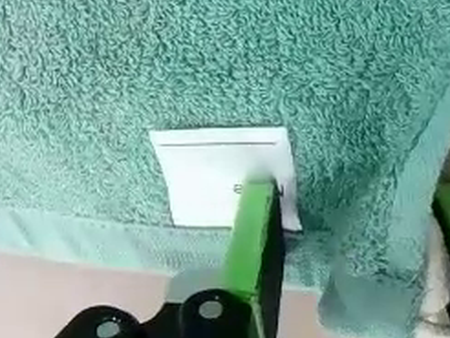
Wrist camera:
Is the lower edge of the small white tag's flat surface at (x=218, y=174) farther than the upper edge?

yes

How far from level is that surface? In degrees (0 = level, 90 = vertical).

2 degrees

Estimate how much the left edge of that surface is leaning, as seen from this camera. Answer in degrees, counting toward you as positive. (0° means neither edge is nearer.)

-21

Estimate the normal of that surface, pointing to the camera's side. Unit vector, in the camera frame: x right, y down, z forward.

(-0.29, 0.51, -0.81)

